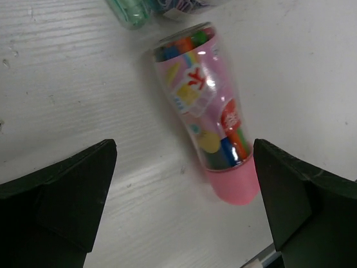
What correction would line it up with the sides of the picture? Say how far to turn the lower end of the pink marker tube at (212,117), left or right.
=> turn it 19° left
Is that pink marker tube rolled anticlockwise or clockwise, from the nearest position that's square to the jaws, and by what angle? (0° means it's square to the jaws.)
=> 21° anticlockwise
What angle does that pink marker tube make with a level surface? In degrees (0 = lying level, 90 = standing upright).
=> 5°
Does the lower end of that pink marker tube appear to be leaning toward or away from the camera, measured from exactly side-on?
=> away
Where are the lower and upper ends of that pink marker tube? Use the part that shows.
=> (242,205) and (181,31)
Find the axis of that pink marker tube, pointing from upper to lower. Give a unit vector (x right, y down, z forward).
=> (0.36, 0.84, 0.41)
